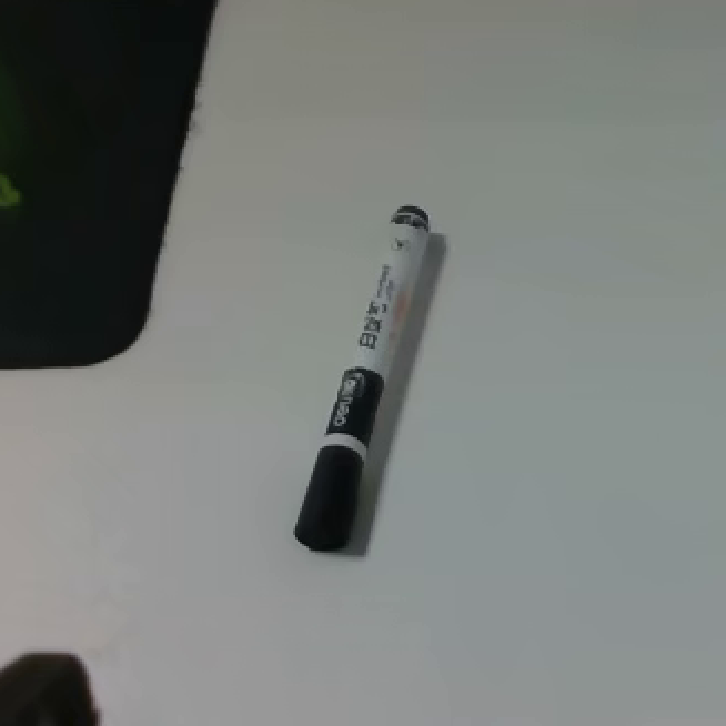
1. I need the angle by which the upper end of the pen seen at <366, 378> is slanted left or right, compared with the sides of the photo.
right by 17 degrees
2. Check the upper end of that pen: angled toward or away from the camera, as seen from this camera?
away from the camera
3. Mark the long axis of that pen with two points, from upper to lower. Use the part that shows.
<418, 208> and <314, 550>
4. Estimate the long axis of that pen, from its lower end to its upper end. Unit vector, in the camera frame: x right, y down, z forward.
(0.24, -0.77, 0.59)
